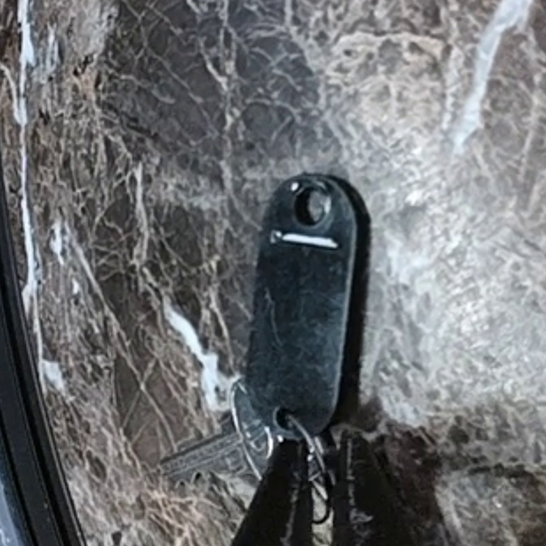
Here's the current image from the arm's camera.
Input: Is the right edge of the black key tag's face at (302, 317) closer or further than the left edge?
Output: closer
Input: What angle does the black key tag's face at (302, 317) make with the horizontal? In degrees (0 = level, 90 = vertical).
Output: 1 degree
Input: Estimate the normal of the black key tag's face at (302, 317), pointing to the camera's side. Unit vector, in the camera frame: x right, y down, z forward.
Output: (-0.68, 0.04, -0.73)
